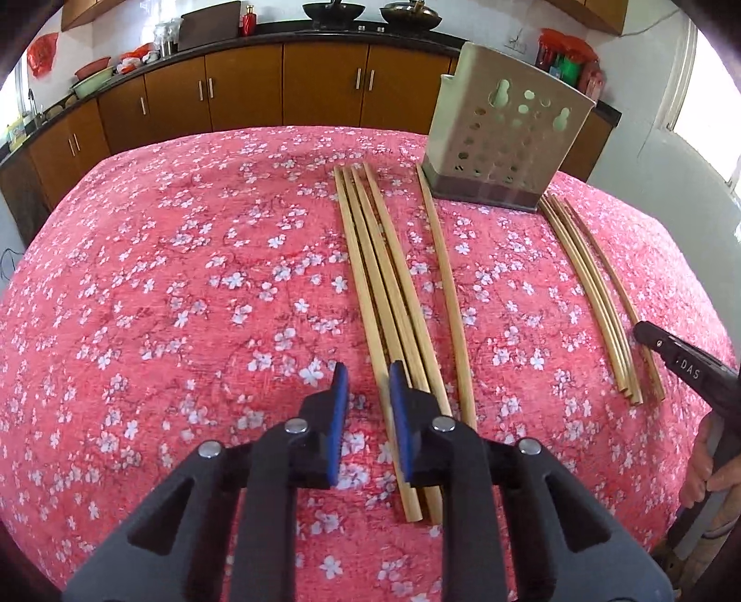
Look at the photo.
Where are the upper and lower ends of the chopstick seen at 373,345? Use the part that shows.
337,166 and 410,522
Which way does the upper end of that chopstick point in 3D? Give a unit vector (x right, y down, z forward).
(-0.18, -0.82, 0.55)
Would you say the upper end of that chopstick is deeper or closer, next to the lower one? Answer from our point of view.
deeper
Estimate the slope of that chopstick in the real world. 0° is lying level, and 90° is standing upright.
1°
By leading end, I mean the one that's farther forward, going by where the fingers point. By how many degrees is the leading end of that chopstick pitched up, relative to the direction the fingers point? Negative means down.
41
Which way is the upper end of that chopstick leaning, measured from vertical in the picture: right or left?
left
